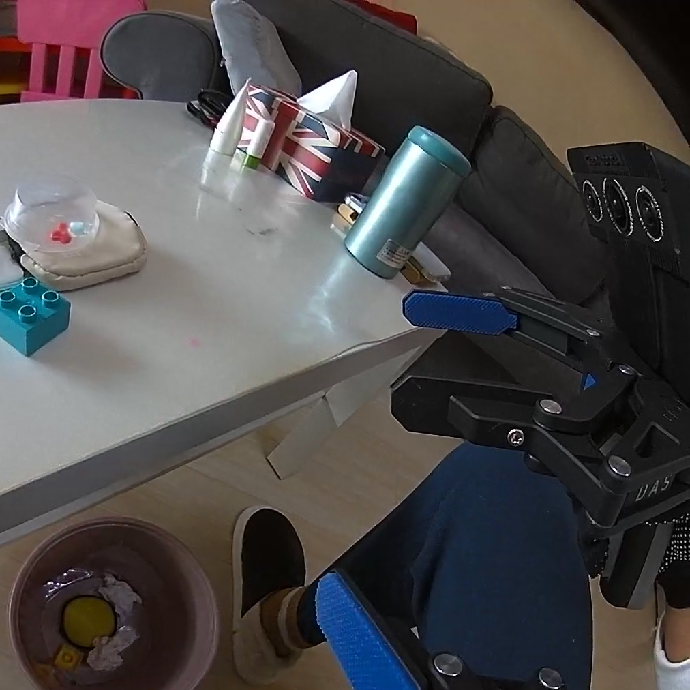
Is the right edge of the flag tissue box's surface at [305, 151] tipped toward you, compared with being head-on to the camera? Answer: Yes
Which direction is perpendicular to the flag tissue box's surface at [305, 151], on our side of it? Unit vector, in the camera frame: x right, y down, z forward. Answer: [-0.53, 0.25, -0.81]
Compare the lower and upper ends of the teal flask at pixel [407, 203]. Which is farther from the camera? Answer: Lower
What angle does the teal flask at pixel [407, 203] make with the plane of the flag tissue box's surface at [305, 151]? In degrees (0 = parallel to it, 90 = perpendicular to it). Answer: 1°
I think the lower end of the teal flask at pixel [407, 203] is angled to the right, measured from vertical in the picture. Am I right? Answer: No
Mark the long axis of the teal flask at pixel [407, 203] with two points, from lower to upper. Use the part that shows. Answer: [362, 265] and [449, 142]
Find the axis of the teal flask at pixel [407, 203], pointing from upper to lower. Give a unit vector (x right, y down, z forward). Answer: [-0.57, 0.63, 0.53]
